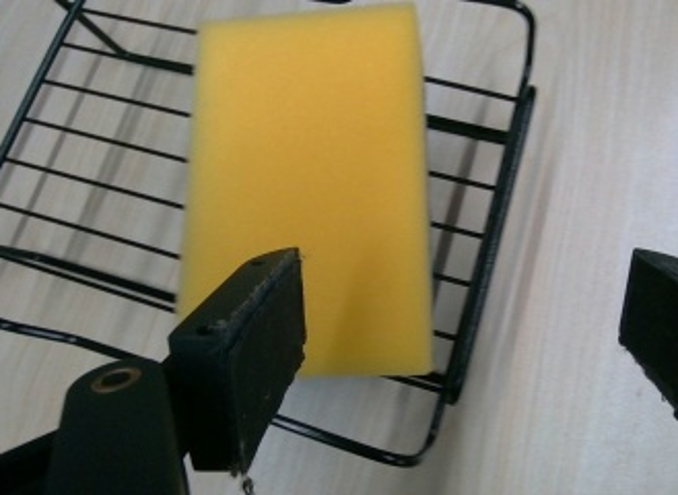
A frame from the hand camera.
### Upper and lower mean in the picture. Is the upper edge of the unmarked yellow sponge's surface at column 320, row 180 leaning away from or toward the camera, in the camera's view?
away from the camera

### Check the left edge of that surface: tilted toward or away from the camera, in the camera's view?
away from the camera

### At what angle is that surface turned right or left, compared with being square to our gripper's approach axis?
4° left

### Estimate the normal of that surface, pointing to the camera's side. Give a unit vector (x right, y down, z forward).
(-0.25, -0.18, -0.95)

